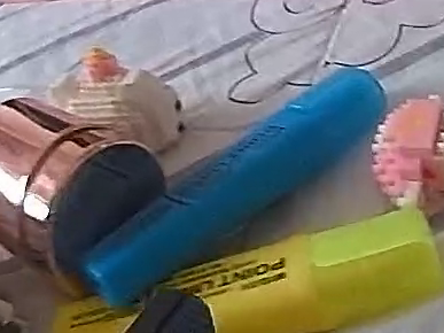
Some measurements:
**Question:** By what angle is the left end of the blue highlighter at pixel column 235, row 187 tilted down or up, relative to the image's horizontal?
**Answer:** 37° down.

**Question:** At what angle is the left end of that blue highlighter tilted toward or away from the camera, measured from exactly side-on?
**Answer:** 22° toward the camera.

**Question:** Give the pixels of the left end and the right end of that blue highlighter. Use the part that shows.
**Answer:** column 95, row 293 and column 379, row 83

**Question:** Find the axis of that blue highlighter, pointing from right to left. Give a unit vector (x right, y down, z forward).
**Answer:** x=-0.77, y=0.53, z=-0.36

